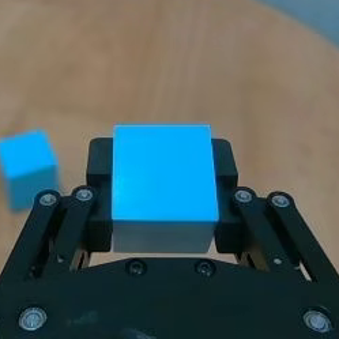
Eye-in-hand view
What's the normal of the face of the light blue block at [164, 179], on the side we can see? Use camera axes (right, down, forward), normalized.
(0.06, -0.44, -0.90)
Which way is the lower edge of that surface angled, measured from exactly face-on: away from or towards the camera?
Towards
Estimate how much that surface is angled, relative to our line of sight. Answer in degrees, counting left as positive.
-3
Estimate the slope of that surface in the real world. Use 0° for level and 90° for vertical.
15 degrees
